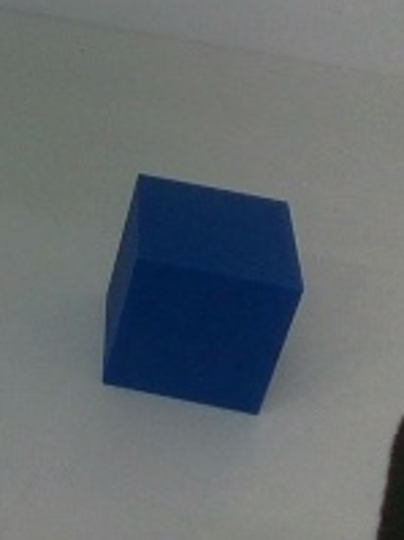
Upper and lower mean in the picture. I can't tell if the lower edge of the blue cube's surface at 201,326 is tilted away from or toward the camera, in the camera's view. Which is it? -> Away from the camera.
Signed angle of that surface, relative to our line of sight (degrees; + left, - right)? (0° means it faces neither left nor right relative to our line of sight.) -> -3
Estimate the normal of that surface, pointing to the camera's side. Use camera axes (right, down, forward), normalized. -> x=0.05, y=0.62, z=-0.79
